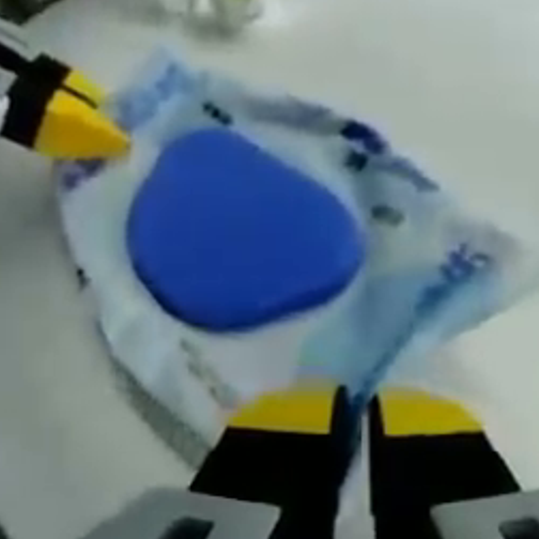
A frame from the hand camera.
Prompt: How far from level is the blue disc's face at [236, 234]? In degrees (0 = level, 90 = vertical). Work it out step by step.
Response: Normal (right, down, forward): x=-0.32, y=-0.48, z=-0.82
Up: x=-0.18, y=-0.50, z=-0.85
Result: 8 degrees

